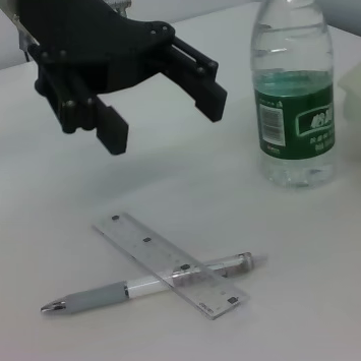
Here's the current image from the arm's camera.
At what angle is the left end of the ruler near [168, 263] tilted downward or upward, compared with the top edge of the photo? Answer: 37 deg up
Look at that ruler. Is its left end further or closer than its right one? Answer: further
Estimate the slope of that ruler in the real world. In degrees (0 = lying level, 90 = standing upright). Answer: 2 deg
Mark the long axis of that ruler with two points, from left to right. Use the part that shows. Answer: [102, 213] and [237, 315]
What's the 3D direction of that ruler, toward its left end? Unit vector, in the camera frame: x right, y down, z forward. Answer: (-0.58, -0.32, 0.75)
